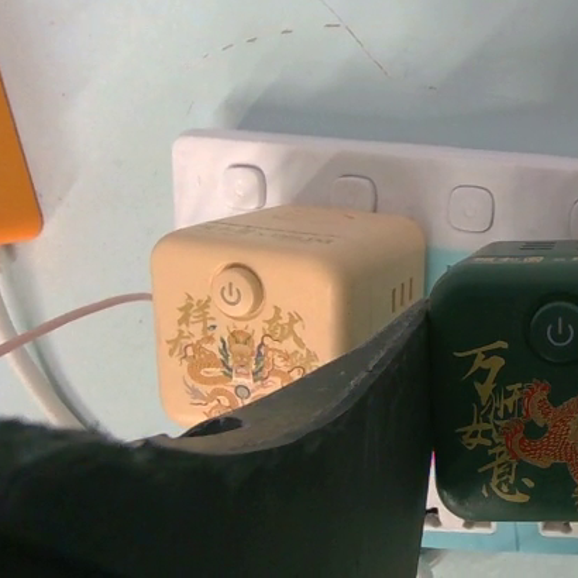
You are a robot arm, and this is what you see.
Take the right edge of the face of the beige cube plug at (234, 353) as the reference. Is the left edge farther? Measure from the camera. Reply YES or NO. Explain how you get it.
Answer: Normal (right, down, forward): (-0.53, 0.27, -0.81)
Result: YES
